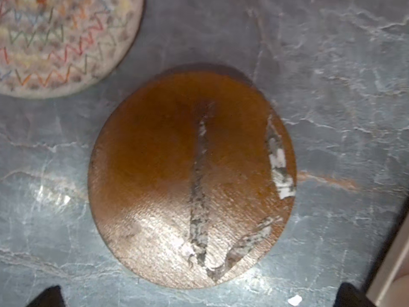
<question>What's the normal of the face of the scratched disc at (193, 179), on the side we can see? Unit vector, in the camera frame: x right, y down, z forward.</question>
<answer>(0.18, 0.22, -0.96)</answer>
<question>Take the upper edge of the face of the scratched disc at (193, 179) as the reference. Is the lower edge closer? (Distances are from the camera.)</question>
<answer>no</answer>
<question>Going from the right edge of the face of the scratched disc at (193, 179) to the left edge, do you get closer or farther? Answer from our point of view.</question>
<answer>closer</answer>
